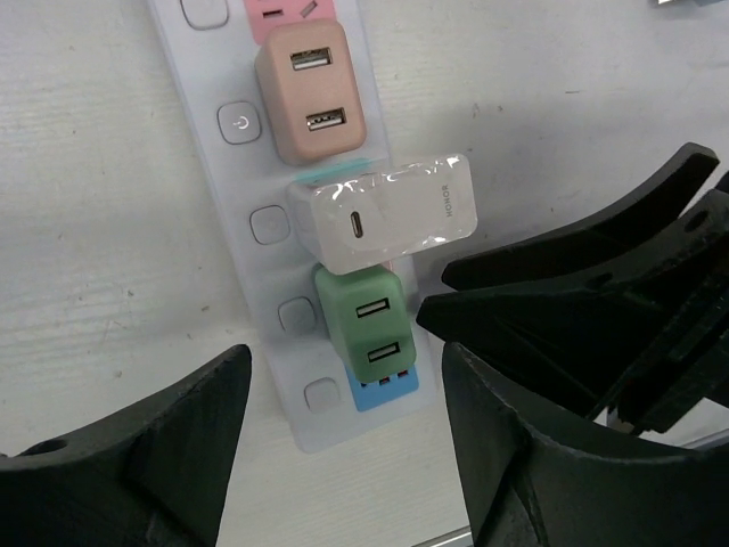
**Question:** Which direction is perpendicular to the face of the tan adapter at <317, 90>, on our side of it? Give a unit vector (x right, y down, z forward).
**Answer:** [0.24, 0.30, -0.92]

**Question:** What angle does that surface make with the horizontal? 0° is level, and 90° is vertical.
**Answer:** 5 degrees.

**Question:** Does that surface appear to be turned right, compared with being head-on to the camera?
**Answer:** Yes.

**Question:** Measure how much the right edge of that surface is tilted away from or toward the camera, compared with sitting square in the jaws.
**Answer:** Away by 14 degrees.

